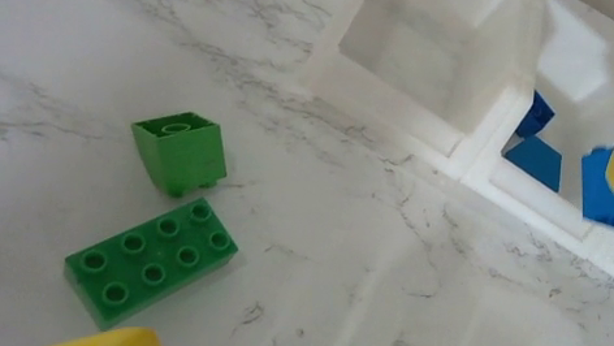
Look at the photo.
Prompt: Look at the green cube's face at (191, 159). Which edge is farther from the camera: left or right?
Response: right

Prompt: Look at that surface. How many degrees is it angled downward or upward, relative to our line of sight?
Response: down by 18 deg

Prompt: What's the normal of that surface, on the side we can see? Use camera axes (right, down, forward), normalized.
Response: [0.58, 0.29, -0.76]

